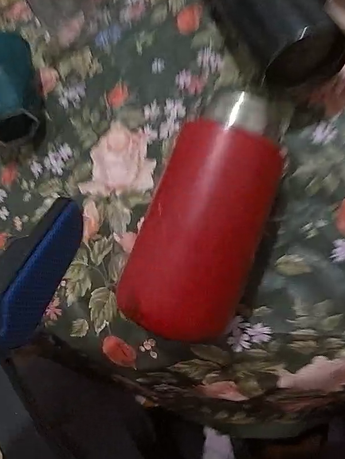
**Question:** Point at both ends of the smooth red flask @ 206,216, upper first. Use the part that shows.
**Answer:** 243,89 and 169,340

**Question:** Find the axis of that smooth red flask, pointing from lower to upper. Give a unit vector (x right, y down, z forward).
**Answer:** [0.30, -0.95, 0.06]

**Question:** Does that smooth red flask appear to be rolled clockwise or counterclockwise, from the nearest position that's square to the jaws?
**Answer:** CW

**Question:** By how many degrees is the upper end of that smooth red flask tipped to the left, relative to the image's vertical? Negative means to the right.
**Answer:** -16

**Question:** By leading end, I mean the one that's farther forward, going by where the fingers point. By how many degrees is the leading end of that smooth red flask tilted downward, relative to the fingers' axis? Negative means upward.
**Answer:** -49

